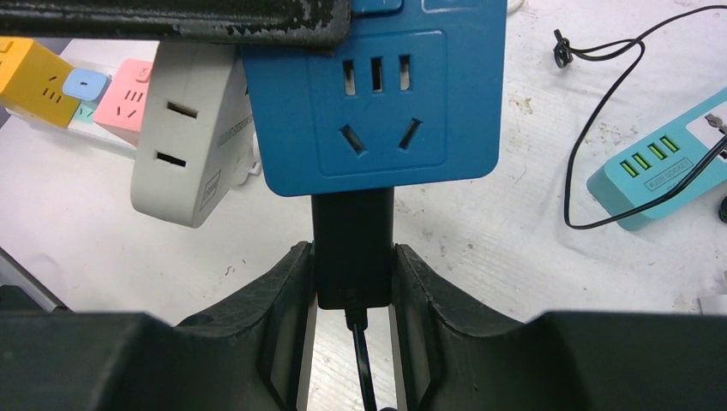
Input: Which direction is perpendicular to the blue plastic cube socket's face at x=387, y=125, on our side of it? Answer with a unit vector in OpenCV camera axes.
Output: [0.04, 0.39, -0.92]
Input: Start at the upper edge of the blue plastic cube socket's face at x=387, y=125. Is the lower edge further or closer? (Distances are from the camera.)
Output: Further
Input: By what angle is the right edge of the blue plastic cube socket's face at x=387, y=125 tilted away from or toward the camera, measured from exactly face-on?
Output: Away by 6°
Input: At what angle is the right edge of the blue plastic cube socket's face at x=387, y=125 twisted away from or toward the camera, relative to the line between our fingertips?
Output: Away by 2°
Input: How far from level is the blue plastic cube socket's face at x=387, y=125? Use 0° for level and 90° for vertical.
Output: 43°
